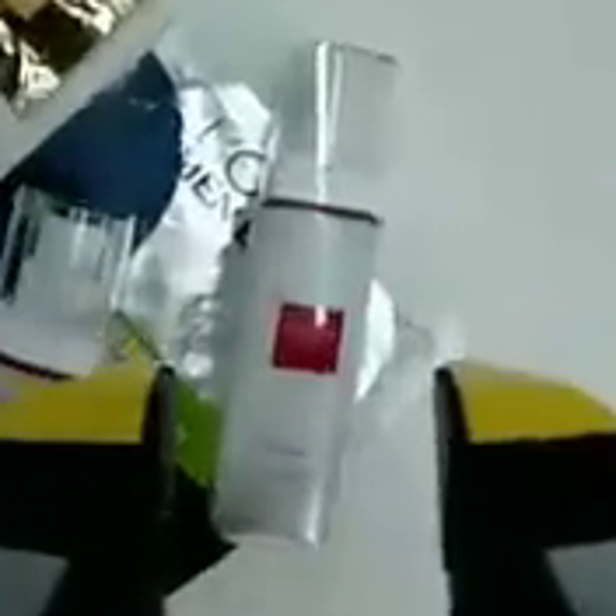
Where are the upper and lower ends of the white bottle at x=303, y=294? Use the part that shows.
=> x=343, y=44 and x=260, y=541
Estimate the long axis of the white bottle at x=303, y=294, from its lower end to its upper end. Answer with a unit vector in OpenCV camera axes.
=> x=0.16, y=-0.99, z=0.03
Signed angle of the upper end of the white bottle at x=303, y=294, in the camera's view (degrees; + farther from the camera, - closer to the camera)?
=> 3
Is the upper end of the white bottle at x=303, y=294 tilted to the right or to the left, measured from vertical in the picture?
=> To the right.
